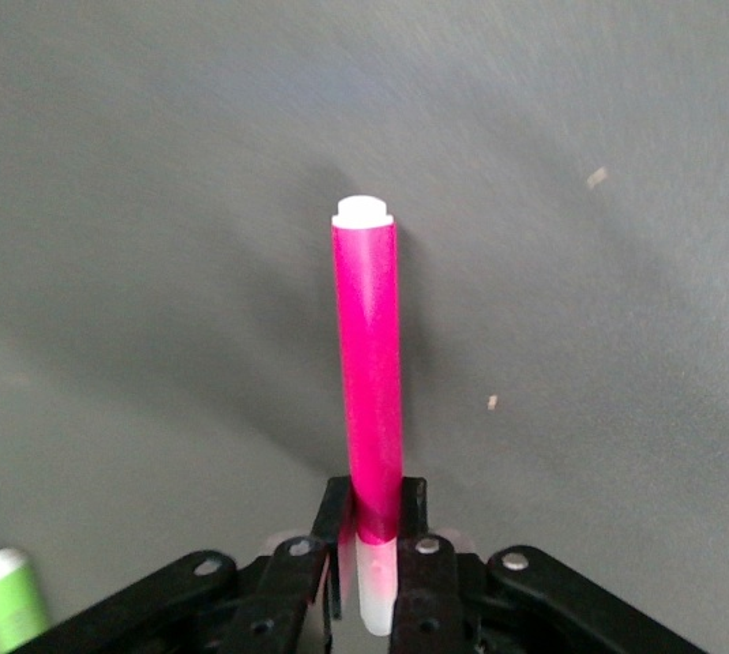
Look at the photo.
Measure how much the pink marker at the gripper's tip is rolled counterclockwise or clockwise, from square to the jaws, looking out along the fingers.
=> 0 deg
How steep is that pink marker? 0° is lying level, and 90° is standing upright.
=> 0 deg
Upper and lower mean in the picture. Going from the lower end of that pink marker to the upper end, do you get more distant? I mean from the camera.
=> no
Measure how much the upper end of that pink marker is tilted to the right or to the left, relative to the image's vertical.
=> to the left by 3 deg
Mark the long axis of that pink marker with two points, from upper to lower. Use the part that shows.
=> x=361, y=196 and x=383, y=635
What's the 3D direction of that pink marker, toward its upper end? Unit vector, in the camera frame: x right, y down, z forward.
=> x=-0.05, y=-0.95, z=-0.32
